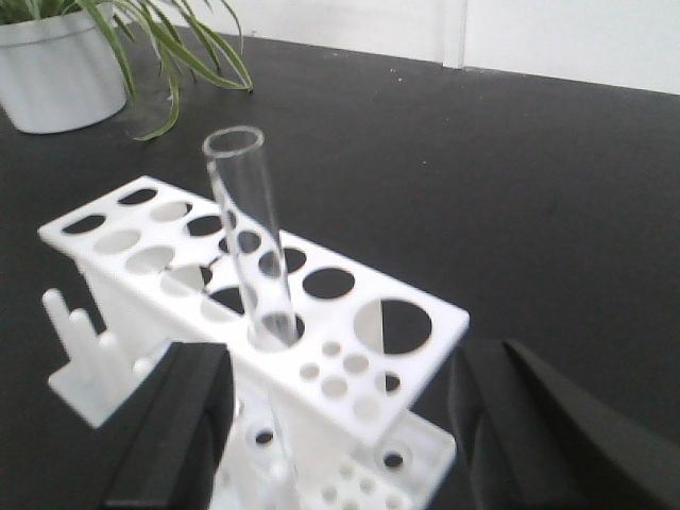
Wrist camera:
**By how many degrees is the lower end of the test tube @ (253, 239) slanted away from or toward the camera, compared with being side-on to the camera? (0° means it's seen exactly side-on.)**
Away by 39°.

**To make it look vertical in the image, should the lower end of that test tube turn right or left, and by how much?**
Turn it left by 13°.

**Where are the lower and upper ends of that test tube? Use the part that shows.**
(277, 350) and (227, 128)

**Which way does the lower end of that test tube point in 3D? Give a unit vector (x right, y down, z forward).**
(0.07, 0.76, 0.65)

